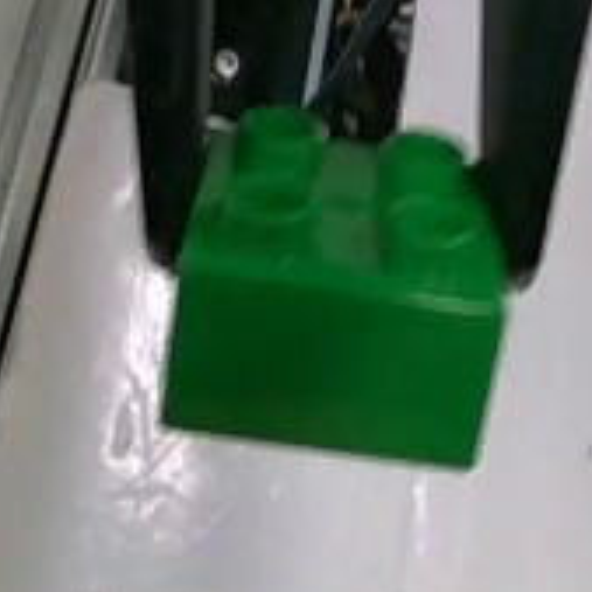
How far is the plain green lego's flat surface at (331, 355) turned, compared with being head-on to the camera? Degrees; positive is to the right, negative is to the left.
-1
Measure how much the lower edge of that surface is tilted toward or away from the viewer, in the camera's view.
33° away.
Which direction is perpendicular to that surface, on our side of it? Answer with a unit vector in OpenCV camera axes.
(-0.03, 0.51, -0.86)
